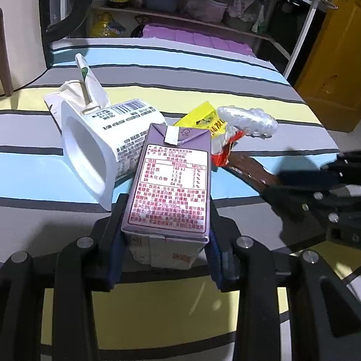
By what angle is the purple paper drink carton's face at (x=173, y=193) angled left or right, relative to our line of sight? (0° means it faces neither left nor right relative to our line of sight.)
Right by 7 deg
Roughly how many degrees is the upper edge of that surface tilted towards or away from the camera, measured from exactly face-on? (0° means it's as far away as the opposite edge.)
Away from the camera by 30 deg
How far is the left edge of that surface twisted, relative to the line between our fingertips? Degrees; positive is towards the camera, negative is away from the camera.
4
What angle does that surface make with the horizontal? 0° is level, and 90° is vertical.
5 deg
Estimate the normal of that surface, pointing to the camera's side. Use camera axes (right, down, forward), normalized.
(0.13, -0.55, -0.82)
